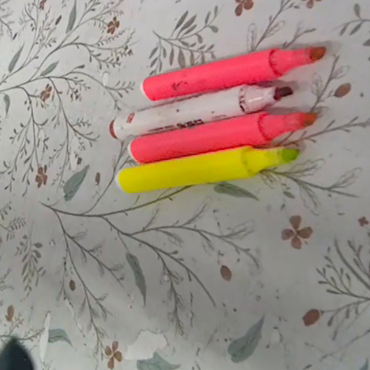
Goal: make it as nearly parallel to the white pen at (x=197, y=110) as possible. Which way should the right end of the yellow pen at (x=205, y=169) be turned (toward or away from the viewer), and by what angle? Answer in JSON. {"turn": "toward", "degrees": 1}
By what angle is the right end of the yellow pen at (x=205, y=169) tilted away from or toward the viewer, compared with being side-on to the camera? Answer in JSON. {"direction": "toward", "degrees": 39}
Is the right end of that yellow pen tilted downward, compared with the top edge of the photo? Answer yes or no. no
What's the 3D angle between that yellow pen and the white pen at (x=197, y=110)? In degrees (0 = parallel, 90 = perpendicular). 2°
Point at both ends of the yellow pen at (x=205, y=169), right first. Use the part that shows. (x=298, y=154) and (x=118, y=183)
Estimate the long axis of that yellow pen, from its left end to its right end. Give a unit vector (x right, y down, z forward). x=0.76, y=-0.10, z=-0.65
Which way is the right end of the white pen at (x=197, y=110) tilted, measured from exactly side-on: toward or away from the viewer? toward
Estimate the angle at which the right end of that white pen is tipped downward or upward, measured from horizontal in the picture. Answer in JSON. {"direction": "up", "degrees": 12}
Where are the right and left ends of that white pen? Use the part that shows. (x=292, y=89) and (x=109, y=129)
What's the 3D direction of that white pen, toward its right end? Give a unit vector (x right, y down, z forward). x=0.75, y=-0.06, z=-0.65
